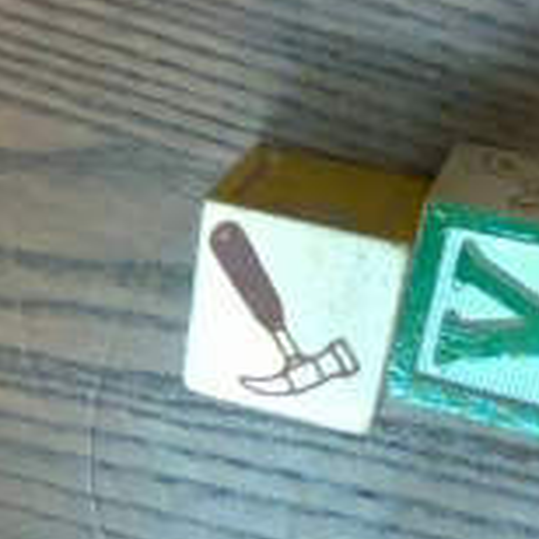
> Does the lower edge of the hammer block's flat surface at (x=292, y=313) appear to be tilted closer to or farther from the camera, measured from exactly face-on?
Farther
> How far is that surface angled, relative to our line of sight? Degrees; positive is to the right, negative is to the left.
-15
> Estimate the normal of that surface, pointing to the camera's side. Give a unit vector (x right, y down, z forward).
[-0.26, 0.34, -0.90]
